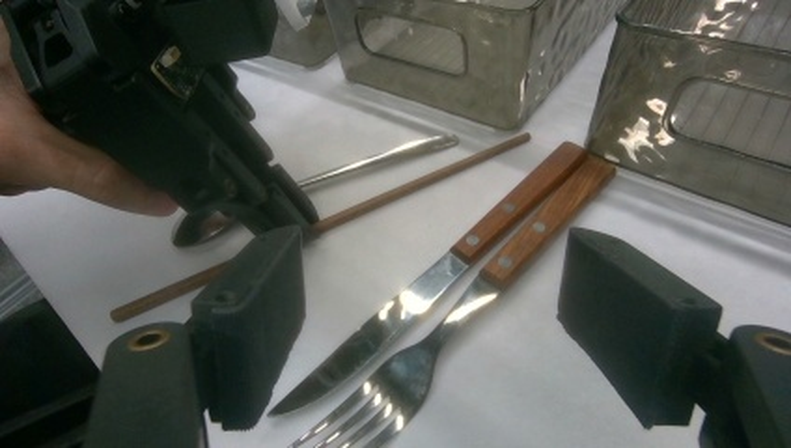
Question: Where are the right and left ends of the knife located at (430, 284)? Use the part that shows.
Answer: (580, 147) and (276, 424)

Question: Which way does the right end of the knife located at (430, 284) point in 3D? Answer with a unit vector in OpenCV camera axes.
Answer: (0.74, -0.62, 0.25)

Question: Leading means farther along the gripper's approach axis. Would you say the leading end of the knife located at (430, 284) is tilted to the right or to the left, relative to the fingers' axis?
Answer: right

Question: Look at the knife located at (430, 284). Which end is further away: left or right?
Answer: right

